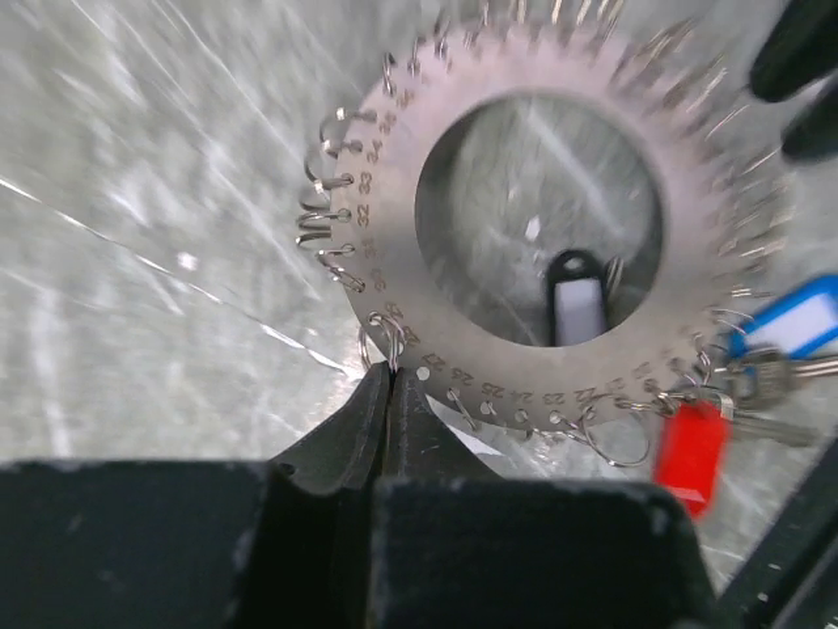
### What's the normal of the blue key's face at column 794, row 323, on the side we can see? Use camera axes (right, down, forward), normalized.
(-0.10, 0.20, -0.98)

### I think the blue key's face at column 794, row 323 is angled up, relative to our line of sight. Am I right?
No

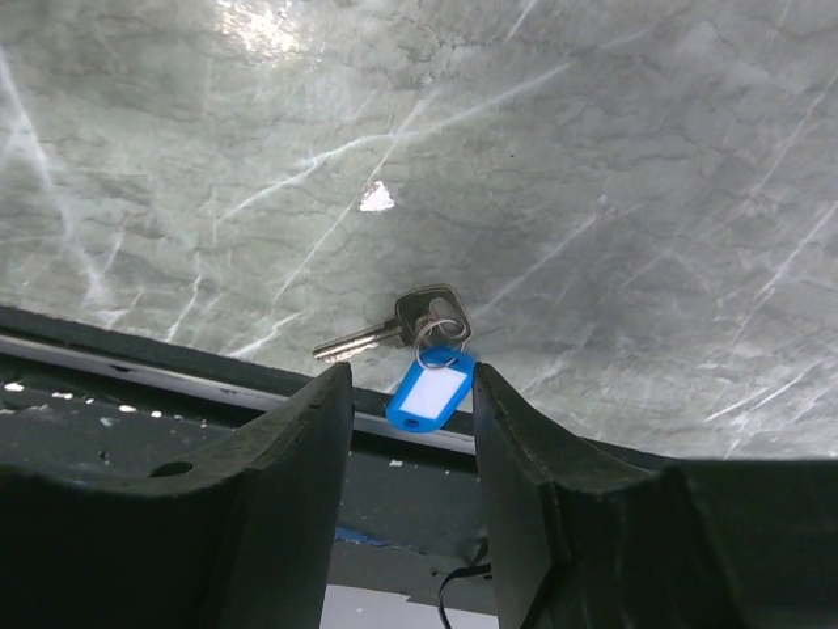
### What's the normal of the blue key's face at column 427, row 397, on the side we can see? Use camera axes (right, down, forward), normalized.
(-0.07, 0.69, -0.73)

